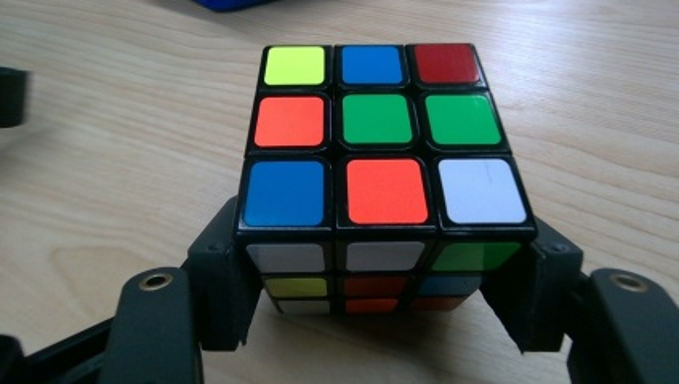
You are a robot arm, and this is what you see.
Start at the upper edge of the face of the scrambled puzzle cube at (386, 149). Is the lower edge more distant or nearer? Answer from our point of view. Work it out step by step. Normal (right, down, forward): (0.00, -0.49, -0.87)
Result: nearer
